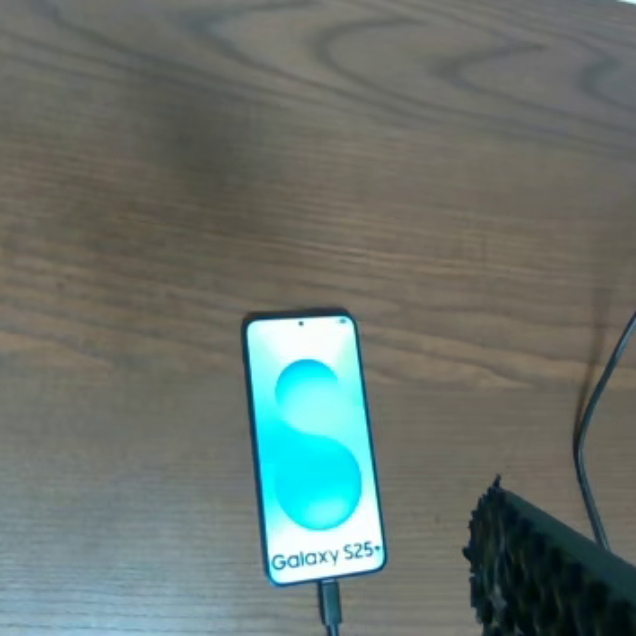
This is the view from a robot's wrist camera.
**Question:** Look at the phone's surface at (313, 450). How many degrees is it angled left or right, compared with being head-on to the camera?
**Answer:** Right by 20°

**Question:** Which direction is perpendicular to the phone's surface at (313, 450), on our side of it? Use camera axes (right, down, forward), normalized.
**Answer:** [0.35, -0.21, -0.91]

